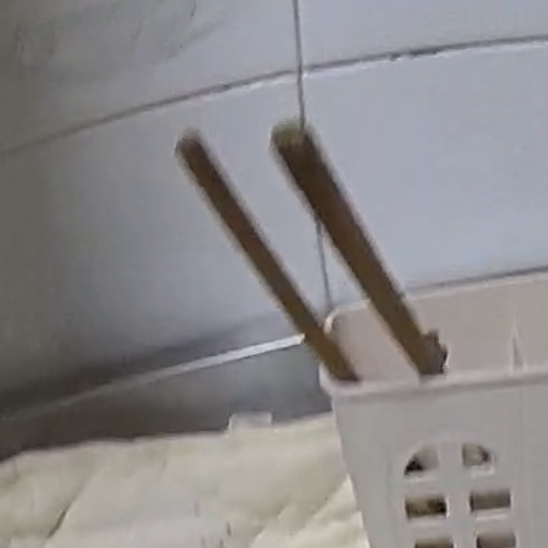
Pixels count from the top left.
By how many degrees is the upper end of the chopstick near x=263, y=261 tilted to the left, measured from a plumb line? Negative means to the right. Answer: 20
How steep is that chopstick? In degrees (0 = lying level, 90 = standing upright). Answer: 66 deg
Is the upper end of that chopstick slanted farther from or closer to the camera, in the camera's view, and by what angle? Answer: Closer by 34 deg
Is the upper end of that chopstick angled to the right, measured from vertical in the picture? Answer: Nope
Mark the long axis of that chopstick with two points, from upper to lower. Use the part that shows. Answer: x=182, y=136 and x=350, y=384
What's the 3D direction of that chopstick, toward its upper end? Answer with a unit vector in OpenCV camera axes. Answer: [-0.49, -0.67, -0.55]
